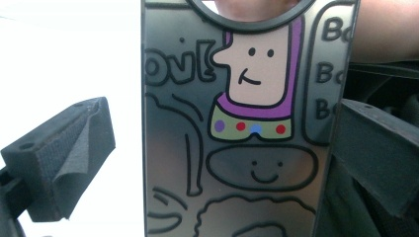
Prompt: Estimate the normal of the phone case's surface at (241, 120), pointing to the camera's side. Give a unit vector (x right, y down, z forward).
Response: (0.02, 0.21, -0.98)

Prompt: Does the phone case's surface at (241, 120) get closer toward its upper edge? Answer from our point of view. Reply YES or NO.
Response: YES

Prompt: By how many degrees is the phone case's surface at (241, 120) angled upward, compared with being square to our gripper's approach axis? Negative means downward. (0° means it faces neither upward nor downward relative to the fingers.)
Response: 6

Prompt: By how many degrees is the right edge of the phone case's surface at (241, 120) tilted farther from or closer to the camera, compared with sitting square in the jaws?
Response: 1° farther

